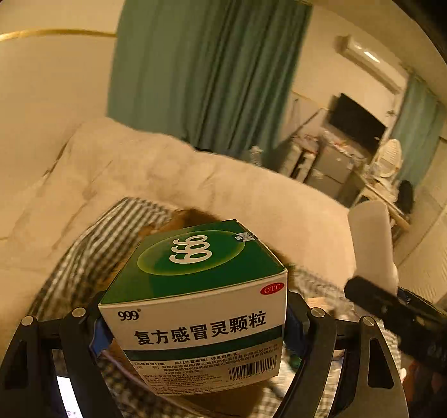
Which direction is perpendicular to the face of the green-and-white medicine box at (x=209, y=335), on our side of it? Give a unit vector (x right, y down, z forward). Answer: (0.17, 0.15, -0.97)
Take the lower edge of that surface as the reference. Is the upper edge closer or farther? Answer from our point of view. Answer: closer
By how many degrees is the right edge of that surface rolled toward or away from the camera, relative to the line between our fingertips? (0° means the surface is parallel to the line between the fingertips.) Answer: away from the camera by 2 degrees
